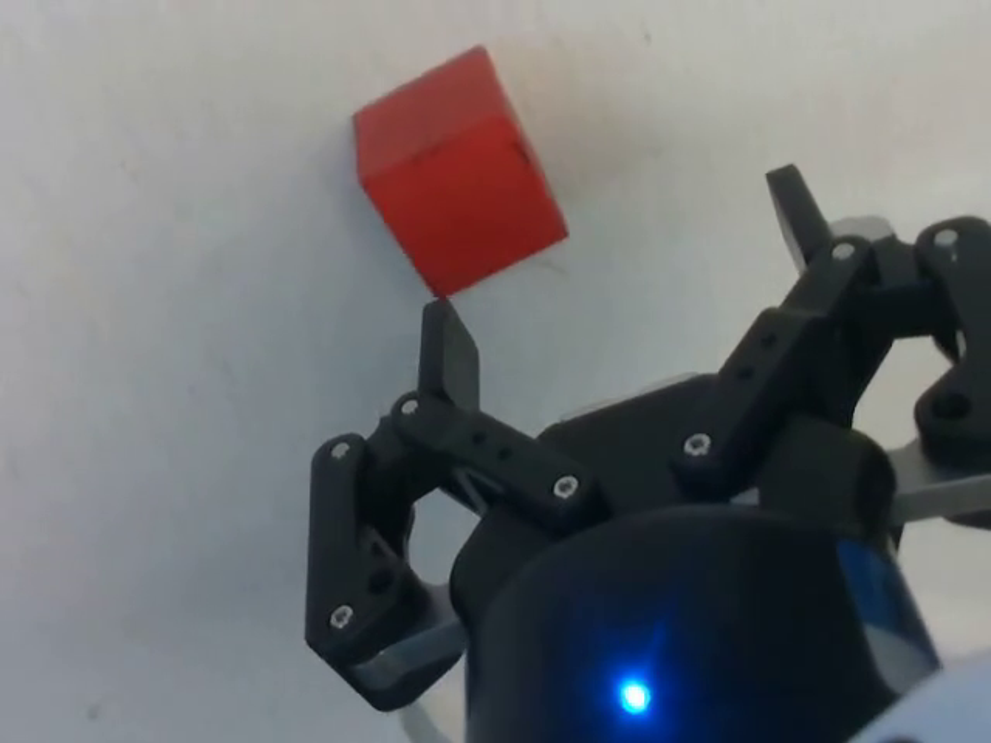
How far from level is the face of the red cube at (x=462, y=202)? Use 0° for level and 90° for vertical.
1°.

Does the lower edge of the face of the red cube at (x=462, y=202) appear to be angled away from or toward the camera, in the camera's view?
Away from the camera.

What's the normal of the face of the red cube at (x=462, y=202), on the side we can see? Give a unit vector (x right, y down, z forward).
x=0.14, y=0.62, z=-0.77

